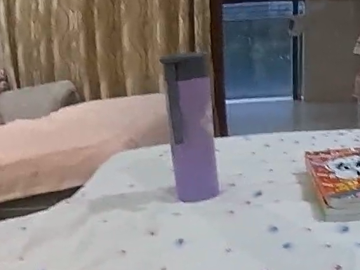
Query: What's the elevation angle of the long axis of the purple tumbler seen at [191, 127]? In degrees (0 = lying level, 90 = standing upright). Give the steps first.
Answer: Ends: upper [187, 53]; lower [199, 200]
Axis, lower to upper (right, down, forward): [-0.11, -0.96, -0.25]
Up: [-0.13, -0.96, -0.25]
Result: 89 degrees
